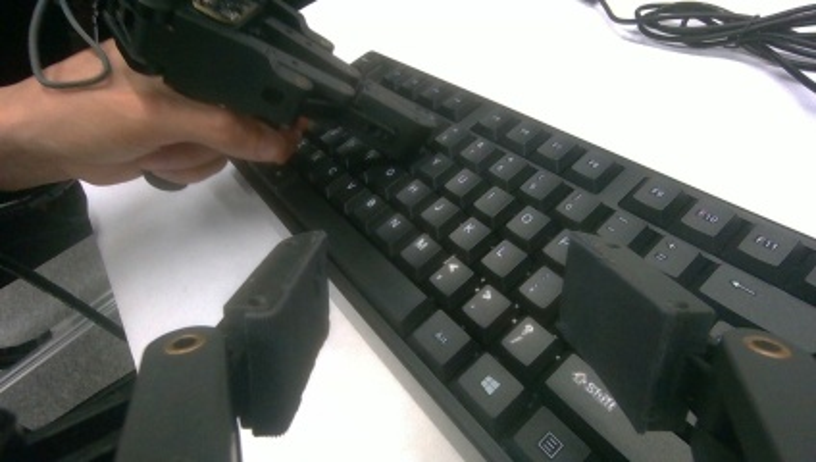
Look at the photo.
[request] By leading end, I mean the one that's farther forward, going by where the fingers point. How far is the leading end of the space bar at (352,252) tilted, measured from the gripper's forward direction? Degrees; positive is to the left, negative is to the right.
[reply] 38
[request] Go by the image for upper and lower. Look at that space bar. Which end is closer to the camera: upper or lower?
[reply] The lower end
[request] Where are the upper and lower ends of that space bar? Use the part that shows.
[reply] (286,180) and (416,323)
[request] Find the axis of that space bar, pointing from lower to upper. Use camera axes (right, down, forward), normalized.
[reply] x=-0.58, y=-0.52, z=0.63
